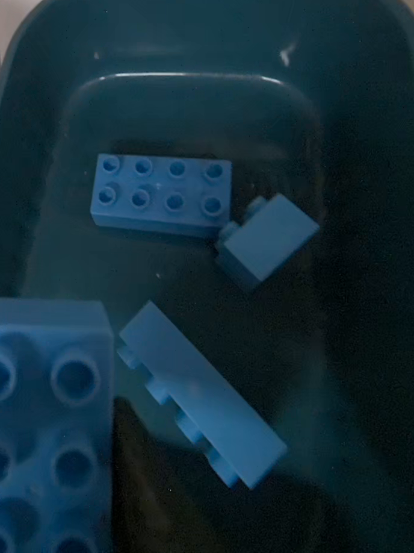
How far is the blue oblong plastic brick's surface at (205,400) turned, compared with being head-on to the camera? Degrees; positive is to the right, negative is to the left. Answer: 4
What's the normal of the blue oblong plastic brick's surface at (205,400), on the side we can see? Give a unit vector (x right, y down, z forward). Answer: x=0.09, y=-0.17, z=-0.98
